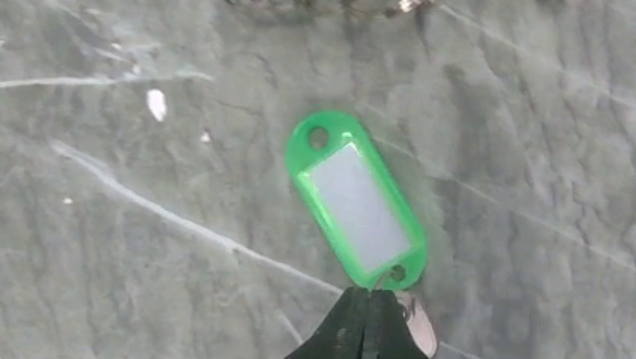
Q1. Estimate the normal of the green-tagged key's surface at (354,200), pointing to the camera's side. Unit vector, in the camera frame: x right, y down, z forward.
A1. x=-0.24, y=0.05, z=-0.97

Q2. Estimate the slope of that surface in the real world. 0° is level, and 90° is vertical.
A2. 3 degrees

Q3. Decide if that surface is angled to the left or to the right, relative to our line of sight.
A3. left

